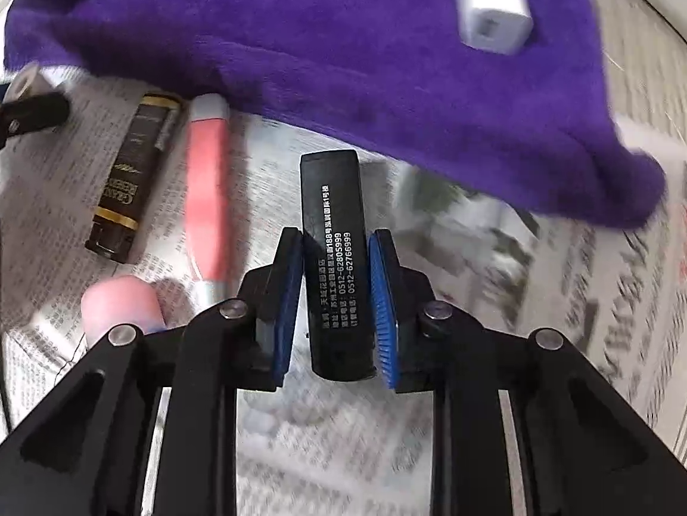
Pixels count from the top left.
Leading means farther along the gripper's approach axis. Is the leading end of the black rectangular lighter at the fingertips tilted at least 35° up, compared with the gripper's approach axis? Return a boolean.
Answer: true
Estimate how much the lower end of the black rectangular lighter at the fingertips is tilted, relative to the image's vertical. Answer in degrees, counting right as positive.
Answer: 2
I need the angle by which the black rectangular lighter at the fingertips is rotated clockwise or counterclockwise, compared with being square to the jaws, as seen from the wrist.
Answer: counterclockwise by 3°
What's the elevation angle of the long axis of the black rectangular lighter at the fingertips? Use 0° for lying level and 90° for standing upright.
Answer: 3°
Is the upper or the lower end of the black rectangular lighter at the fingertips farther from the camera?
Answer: the upper end
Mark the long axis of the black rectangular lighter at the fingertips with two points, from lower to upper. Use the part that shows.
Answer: (340,381) and (332,150)
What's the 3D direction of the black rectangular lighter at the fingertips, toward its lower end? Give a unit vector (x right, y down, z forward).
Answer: (0.04, 0.99, -0.15)
